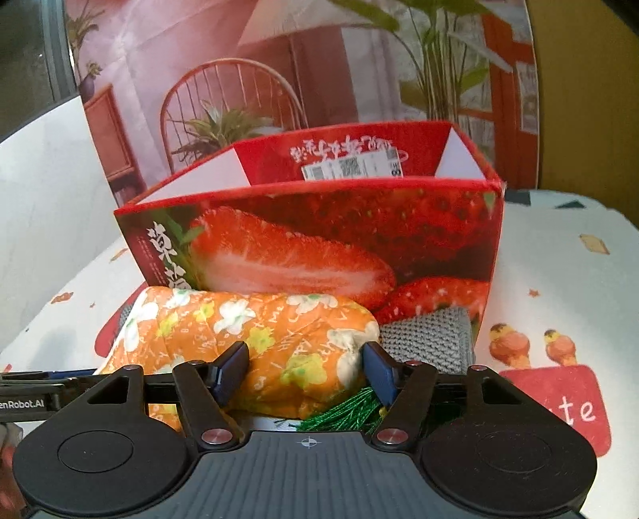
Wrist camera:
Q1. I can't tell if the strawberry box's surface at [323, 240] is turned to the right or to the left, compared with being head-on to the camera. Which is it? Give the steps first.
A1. Normal (right, down, forward): [-0.31, 0.55, -0.78]
Result: left

